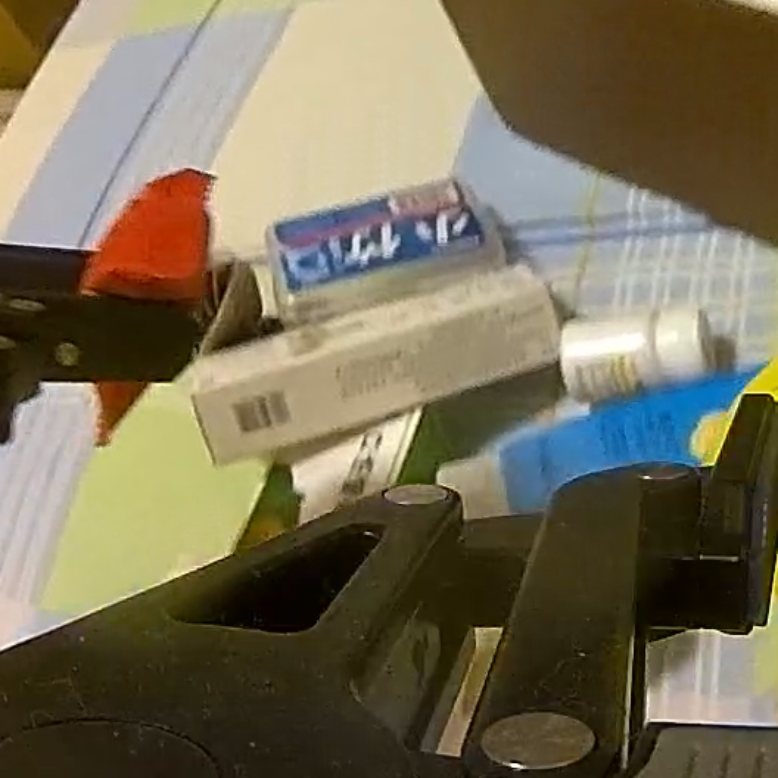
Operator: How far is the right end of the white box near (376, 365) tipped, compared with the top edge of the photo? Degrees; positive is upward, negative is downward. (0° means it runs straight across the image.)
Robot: 18
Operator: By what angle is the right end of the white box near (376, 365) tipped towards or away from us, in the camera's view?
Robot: 0°
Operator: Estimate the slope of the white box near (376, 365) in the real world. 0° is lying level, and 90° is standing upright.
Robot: 17°
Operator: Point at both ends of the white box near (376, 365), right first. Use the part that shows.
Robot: (555, 306) and (199, 423)
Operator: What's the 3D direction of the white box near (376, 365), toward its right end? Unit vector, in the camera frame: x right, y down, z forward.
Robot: x=0.95, y=-0.32, z=0.01
